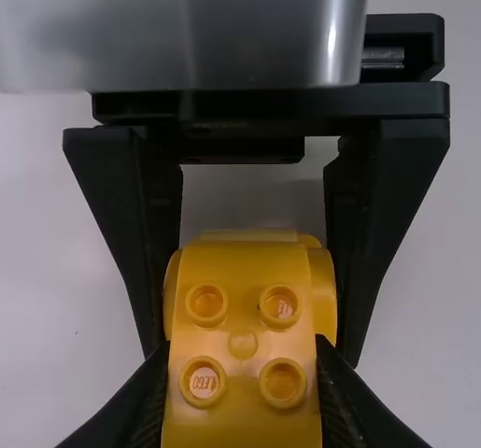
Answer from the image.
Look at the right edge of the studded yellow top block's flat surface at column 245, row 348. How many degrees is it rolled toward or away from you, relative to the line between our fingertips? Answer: Toward me by 1°.
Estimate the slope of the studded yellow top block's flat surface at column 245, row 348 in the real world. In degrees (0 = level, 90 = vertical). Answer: 4°.
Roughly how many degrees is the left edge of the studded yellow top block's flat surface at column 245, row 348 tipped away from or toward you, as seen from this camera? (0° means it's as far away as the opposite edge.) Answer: 0°.
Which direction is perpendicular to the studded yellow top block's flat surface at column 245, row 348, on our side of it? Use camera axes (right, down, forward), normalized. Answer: [-0.02, -0.43, -0.90]
